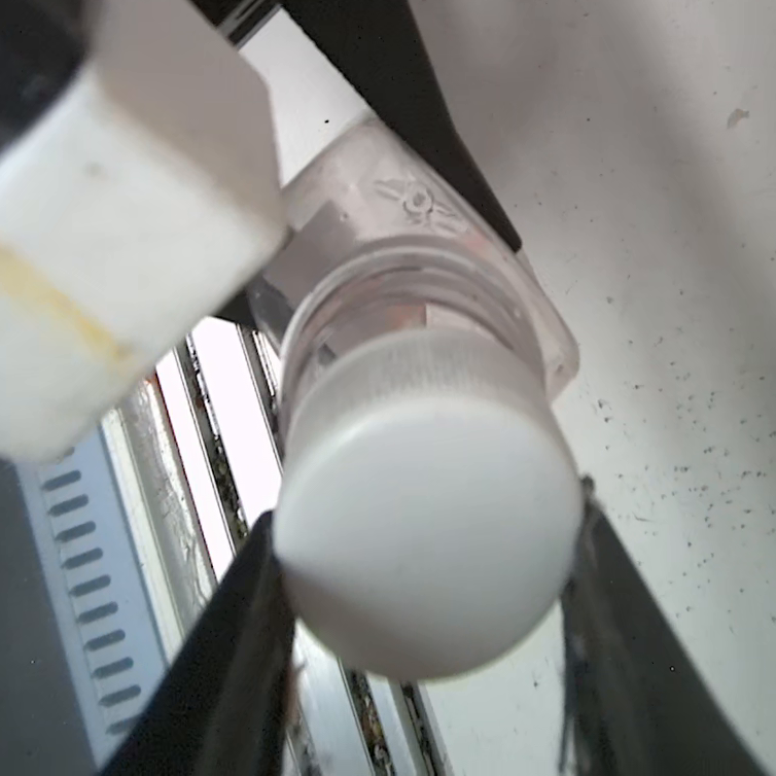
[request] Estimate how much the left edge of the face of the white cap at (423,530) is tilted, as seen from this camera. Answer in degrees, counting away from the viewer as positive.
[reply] -4
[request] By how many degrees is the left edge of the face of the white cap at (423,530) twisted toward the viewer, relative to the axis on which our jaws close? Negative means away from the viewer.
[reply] 4
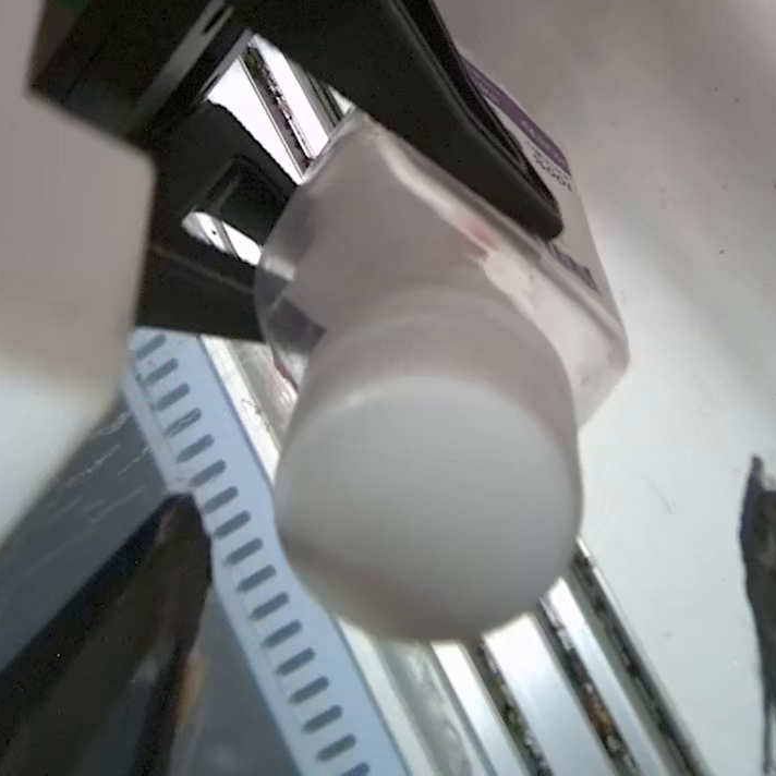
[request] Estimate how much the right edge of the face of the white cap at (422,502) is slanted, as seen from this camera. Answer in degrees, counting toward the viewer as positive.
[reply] 8
